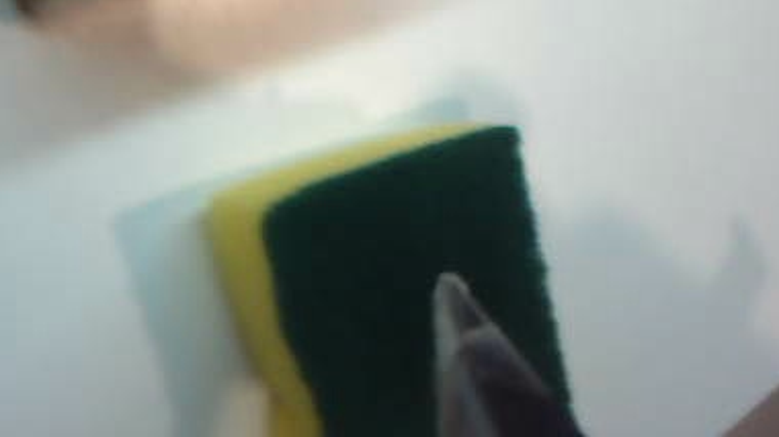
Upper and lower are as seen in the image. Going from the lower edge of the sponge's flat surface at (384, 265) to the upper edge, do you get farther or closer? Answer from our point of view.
closer
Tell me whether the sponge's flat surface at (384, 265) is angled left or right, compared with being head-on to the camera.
right
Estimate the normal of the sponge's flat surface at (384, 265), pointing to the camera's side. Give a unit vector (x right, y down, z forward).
[0.62, 0.09, -0.78]
